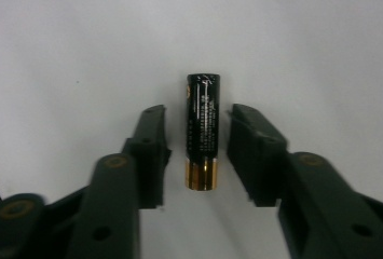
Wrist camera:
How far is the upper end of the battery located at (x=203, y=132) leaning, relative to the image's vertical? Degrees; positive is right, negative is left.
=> 1
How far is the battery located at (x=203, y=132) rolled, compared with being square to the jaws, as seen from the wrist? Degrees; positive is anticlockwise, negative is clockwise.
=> 0
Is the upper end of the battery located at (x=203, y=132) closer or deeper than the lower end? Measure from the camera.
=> closer
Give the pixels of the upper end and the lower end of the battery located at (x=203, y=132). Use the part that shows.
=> (x=204, y=73) and (x=201, y=190)
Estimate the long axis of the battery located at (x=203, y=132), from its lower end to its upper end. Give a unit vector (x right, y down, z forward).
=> (0.01, -0.99, -0.14)
